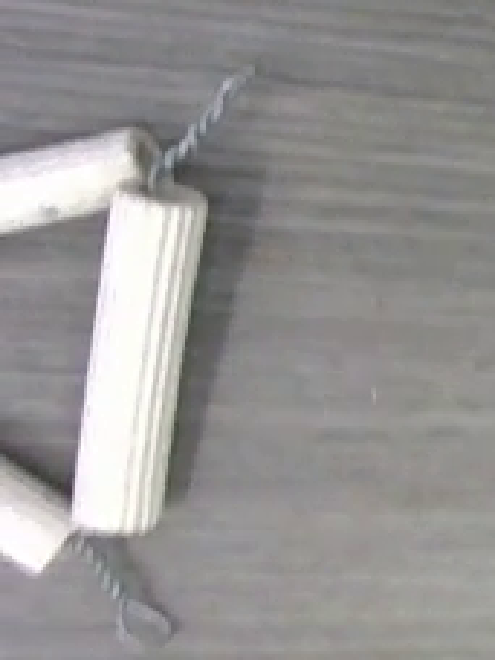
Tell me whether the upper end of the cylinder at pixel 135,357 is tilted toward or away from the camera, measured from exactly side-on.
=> Toward
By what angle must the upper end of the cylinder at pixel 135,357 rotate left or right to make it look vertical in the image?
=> Turn it left by 7 deg
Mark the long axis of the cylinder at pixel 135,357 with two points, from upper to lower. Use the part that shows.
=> 158,183 and 112,534
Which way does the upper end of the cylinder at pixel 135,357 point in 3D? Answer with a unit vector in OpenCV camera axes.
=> [0.12, -0.93, -0.36]
